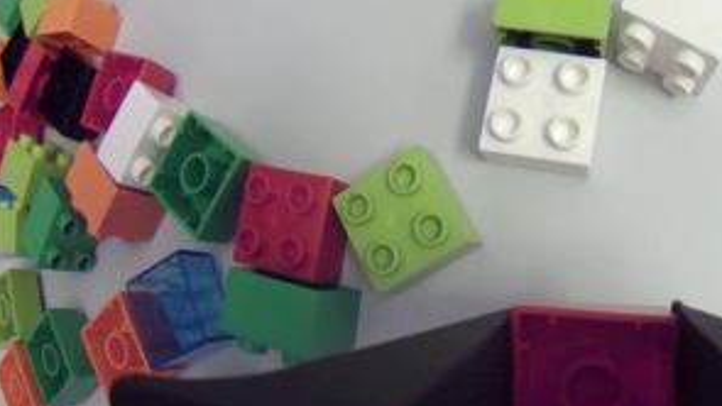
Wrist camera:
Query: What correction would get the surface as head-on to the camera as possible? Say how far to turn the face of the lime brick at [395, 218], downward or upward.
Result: turn it down by 6 degrees
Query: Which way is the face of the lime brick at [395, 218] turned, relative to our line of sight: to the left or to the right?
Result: left
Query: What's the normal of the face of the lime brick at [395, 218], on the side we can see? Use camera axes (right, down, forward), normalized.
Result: [-0.40, -0.12, -0.91]
